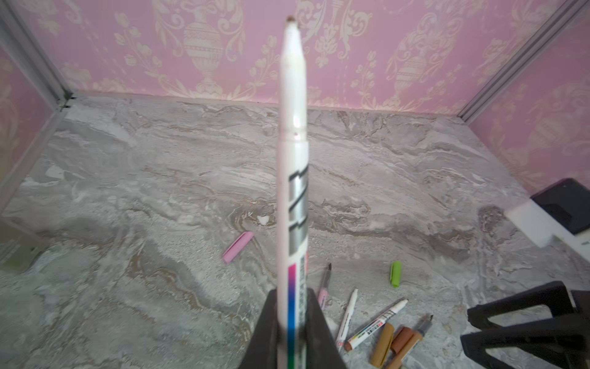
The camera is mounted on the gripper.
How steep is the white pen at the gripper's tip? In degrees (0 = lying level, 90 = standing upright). 45°
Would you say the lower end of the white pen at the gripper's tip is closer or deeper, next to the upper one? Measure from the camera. deeper
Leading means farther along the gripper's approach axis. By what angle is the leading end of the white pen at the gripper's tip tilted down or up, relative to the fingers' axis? up by 73°
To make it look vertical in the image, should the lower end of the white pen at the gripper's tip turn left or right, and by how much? 0°
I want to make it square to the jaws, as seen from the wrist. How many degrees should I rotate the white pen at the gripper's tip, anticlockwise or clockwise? 0°
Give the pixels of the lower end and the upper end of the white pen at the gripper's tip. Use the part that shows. (291,368) and (293,16)
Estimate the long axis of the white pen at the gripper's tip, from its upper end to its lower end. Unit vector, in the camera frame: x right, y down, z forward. x=-0.01, y=0.98, z=0.18
